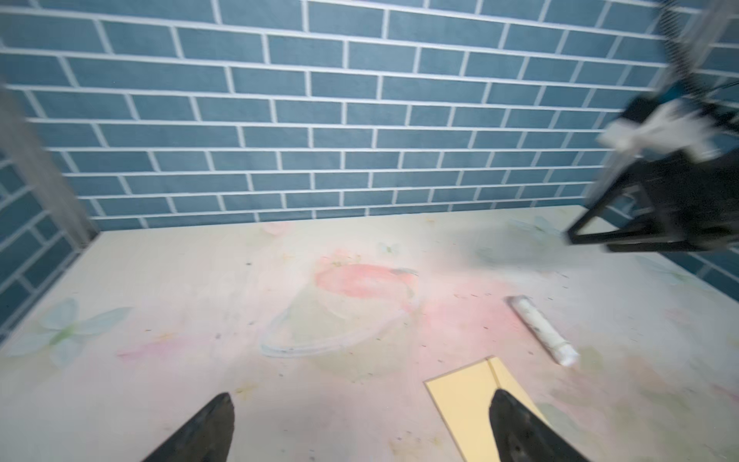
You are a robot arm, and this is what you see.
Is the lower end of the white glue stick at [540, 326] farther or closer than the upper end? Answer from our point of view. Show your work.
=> Ends: lower [572, 365]; upper [512, 293]
Axis, upper to lower (right, down, forward): [0.20, 0.52, -0.83]
Result: Closer
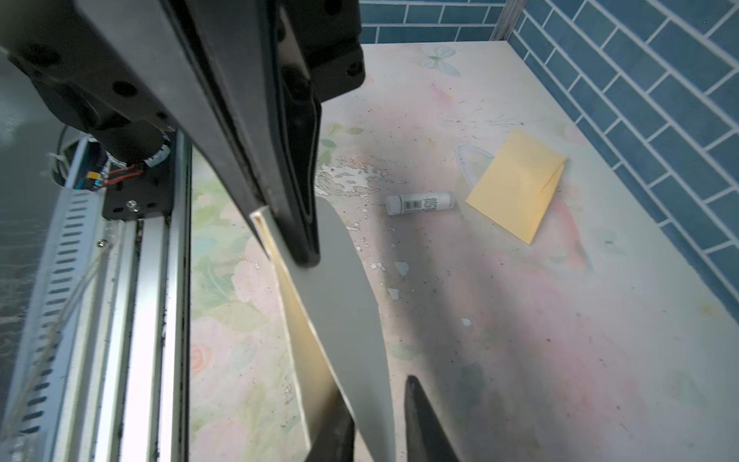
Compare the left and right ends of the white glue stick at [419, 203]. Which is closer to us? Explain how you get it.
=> Ends: left [385, 205]; right [455, 200]
Axis, right to left (right, down, forward): [-0.98, 0.09, -0.19]
Result: Left
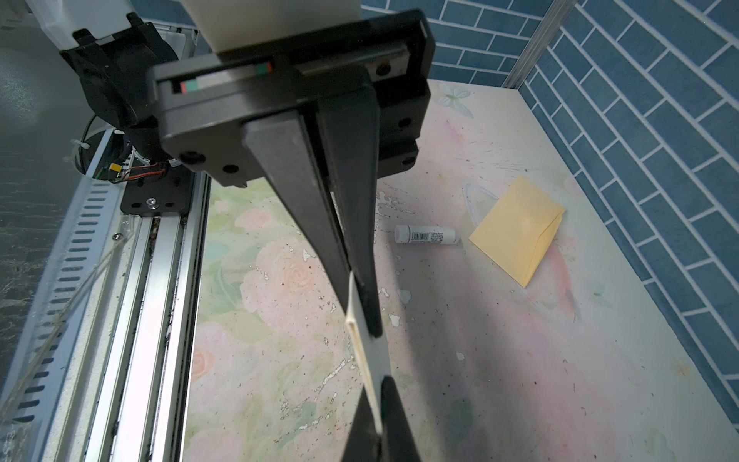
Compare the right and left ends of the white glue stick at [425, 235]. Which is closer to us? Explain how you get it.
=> Ends: left [394, 234]; right [458, 236]
Axis, right to left (right, down, forward): [-0.98, -0.02, -0.21]
Result: Left
